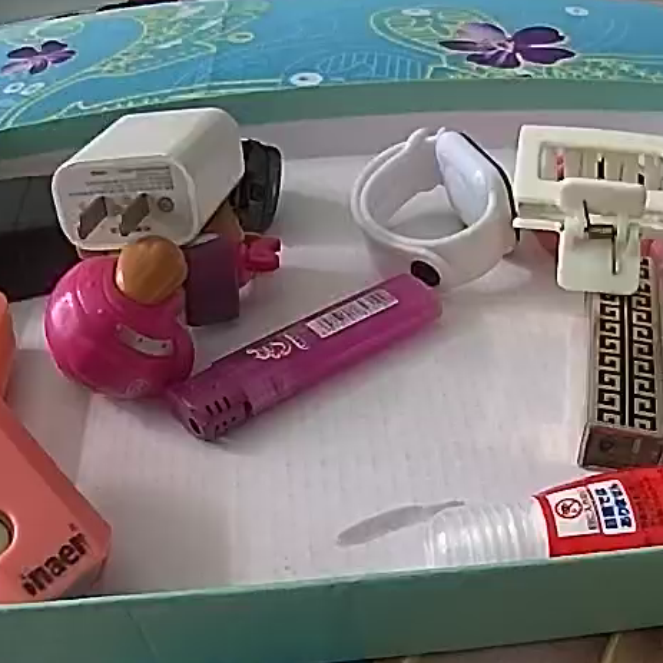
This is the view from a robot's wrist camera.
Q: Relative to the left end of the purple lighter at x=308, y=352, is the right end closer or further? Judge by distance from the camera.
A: Further
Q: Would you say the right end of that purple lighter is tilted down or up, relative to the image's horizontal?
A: Up
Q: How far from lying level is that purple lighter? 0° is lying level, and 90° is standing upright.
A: 0 deg
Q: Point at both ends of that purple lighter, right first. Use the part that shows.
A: x=442, y=285 and x=176, y=422
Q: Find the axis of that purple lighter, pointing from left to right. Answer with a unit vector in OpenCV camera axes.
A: [0.80, -0.40, 0.45]
